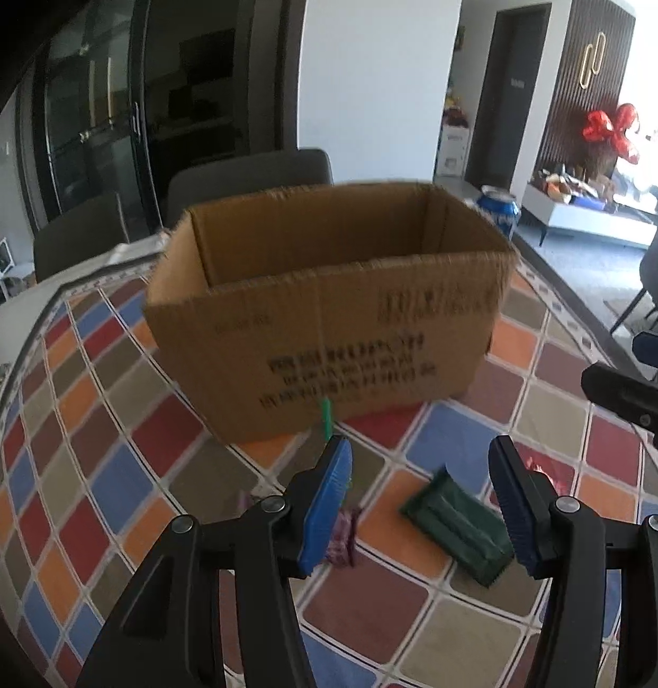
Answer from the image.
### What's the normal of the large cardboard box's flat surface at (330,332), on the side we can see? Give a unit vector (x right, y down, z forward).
(0.16, 0.70, -0.70)

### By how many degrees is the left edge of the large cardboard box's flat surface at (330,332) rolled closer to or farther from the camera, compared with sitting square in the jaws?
closer to the camera by 20°

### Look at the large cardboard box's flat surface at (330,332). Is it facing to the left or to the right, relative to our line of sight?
to the right

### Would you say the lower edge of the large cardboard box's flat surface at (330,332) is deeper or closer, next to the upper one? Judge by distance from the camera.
deeper

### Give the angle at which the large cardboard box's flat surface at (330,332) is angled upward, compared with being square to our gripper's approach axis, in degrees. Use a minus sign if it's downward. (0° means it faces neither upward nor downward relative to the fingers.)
-35

